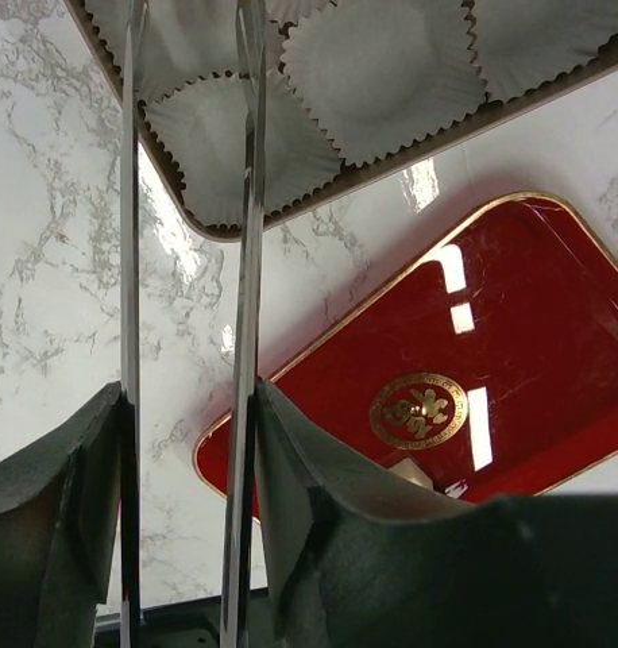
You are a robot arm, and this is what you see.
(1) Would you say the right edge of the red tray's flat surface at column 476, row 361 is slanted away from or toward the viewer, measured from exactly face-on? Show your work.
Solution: Normal (right, down, forward): [0.08, 0.46, -0.88]
Result: away
